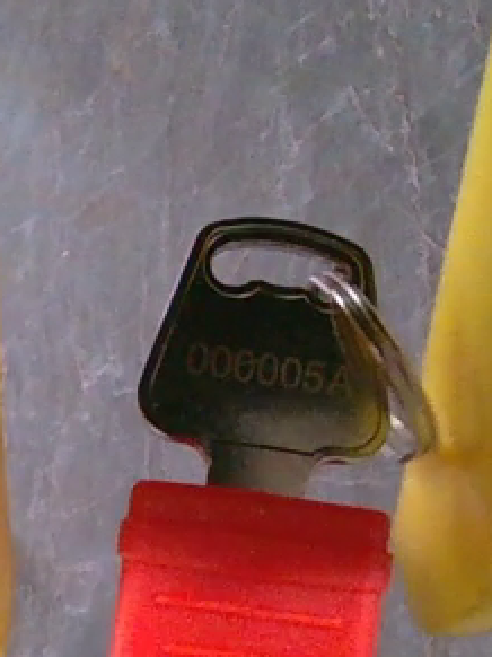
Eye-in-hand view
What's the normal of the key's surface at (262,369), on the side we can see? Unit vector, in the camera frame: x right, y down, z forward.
(0.09, -0.32, -0.94)
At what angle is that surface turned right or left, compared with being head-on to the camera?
Right by 7°.
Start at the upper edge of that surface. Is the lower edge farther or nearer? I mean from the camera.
Nearer.
